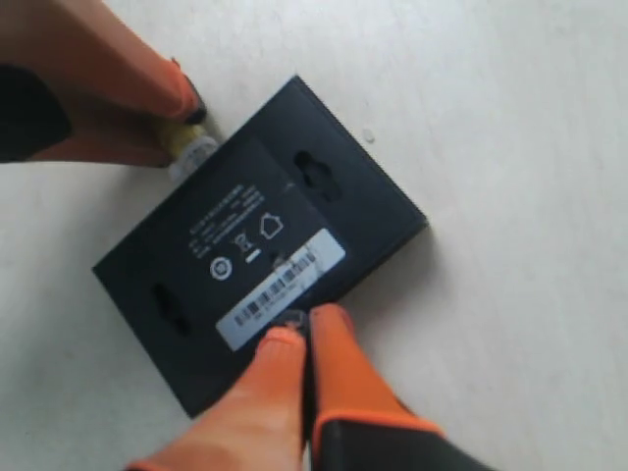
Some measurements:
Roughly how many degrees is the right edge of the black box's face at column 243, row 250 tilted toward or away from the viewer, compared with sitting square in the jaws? 18 degrees toward the viewer
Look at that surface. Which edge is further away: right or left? The left edge
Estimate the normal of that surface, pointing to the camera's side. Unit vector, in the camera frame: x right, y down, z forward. x=-0.28, y=-0.04, z=-0.96
